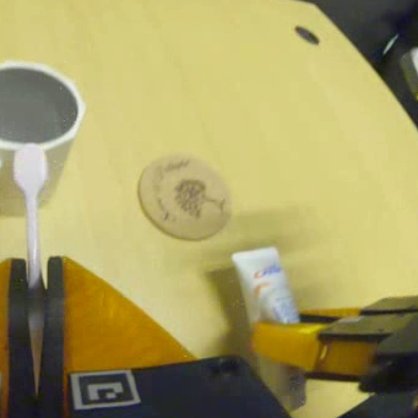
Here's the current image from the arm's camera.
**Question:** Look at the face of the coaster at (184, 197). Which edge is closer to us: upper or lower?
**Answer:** the lower edge

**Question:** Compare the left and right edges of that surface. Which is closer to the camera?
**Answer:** the left edge

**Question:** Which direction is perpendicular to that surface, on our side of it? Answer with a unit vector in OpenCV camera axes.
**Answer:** x=0.47, y=-0.42, z=-0.78

